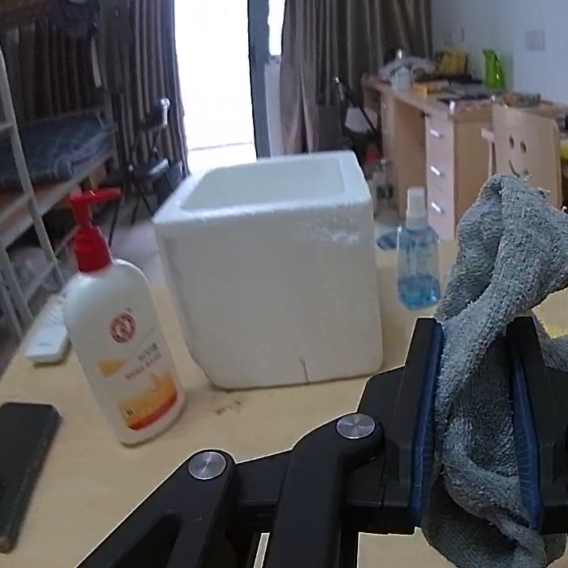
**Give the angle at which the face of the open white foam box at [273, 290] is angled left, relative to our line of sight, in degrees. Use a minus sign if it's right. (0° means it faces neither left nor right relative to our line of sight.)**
3

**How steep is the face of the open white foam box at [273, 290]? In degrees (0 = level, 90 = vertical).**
90°

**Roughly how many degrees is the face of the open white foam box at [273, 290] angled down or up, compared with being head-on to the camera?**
down by 28°

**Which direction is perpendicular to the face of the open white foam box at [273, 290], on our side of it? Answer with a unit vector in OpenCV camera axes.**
[-0.03, 0.46, -0.89]

